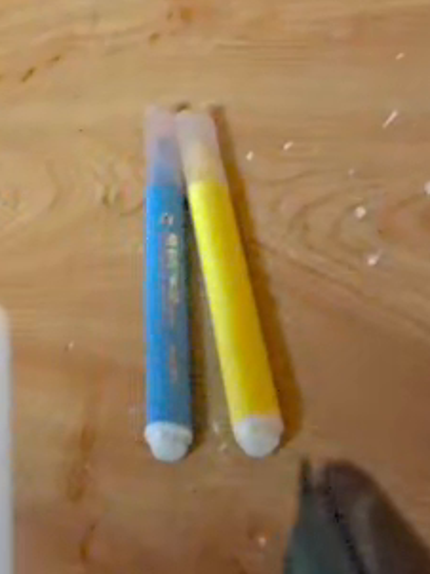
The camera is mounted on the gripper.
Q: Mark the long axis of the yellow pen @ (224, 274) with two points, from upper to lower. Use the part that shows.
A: (190, 107) and (262, 455)
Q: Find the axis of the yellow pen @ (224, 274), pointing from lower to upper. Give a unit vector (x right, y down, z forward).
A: [-0.14, -0.74, 0.66]
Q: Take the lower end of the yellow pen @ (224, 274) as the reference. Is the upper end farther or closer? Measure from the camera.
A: Farther.
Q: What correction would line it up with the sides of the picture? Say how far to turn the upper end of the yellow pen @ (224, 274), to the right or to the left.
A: Turn it right by 12°.
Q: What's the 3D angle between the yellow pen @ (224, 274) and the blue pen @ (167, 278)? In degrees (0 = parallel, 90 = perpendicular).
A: 10°.
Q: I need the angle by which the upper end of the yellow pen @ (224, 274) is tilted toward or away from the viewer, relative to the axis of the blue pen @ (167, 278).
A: Away by 7°.
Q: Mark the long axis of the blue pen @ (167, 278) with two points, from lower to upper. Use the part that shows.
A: (172, 460) and (163, 109)
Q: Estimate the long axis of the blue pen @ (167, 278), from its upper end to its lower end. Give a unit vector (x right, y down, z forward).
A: [0.02, 0.82, -0.57]
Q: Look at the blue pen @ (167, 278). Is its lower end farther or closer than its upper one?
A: Closer.
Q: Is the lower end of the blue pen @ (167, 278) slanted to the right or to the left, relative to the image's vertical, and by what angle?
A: Right by 1°.
